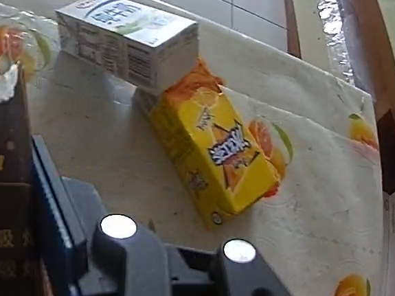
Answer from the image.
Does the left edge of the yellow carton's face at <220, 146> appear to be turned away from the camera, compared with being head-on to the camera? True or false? false
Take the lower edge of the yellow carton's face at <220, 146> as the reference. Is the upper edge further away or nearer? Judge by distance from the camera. further away
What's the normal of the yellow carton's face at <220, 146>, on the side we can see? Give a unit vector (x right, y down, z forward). [0.43, -0.46, -0.78]
